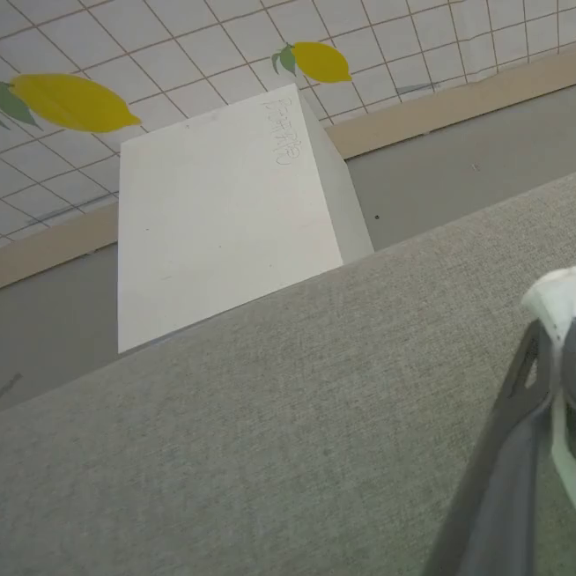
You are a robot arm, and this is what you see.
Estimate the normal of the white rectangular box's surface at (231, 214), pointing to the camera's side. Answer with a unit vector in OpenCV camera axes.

x=-0.47, y=-0.45, z=-0.76

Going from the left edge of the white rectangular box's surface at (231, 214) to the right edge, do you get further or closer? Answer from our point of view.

closer

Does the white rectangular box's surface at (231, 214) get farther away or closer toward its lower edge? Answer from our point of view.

closer

